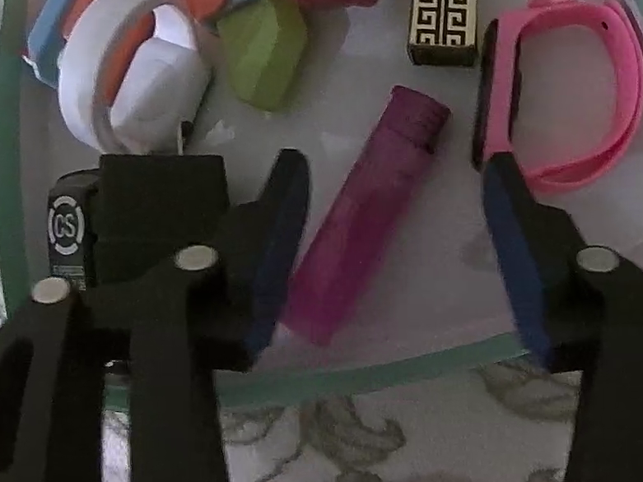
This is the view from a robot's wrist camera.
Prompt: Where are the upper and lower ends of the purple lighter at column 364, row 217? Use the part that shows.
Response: column 423, row 94 and column 302, row 337

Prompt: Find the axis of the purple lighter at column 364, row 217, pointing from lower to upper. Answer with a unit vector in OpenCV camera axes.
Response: (0.44, -0.89, -0.14)

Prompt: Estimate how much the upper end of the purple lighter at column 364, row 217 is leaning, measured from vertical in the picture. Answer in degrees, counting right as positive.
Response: 26

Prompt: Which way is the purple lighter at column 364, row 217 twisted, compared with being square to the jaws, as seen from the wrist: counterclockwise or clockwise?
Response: clockwise

